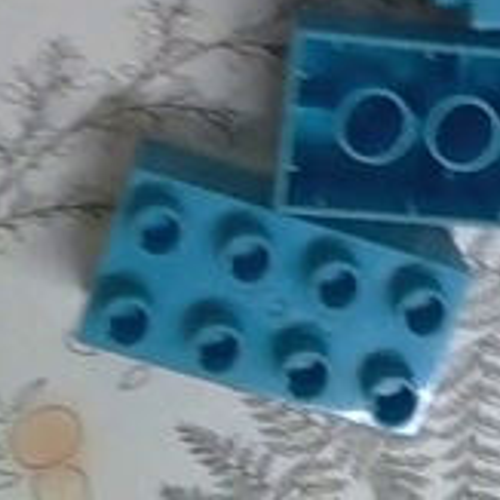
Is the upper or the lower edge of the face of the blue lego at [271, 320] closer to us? Upper
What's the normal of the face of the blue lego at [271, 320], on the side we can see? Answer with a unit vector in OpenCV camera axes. (0.03, 0.31, -0.95)
